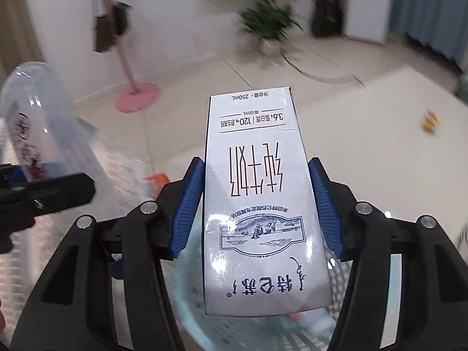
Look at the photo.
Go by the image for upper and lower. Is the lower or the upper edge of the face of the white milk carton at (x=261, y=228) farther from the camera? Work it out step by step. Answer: Normal (right, down, forward): x=-0.15, y=-0.49, z=-0.86
Result: the upper edge
